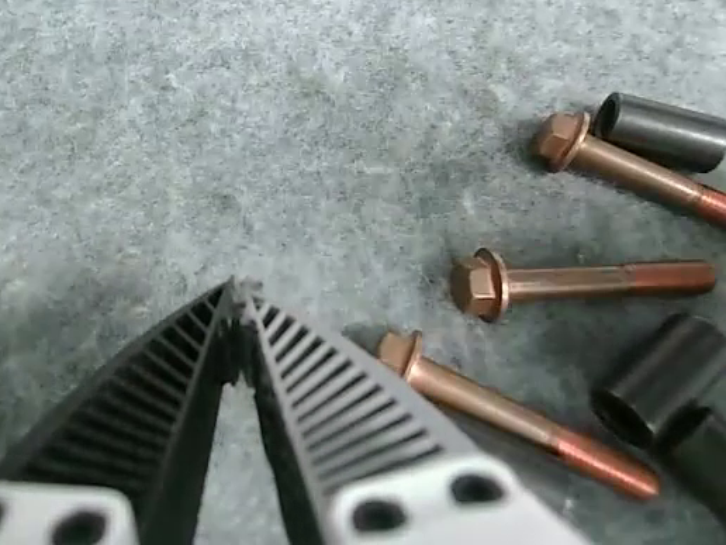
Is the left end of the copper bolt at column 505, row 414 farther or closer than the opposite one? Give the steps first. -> Ends: left column 377, row 347; right column 658, row 492
Axis, right to left (right, down, forward): (-0.89, -0.45, -0.10)
Result: closer
